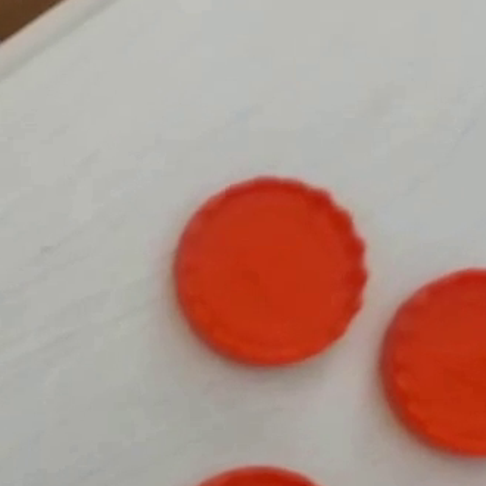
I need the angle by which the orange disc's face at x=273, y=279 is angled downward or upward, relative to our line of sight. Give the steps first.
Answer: Normal (right, down, forward): [0.28, -0.19, -0.94]
Result: 9 degrees up
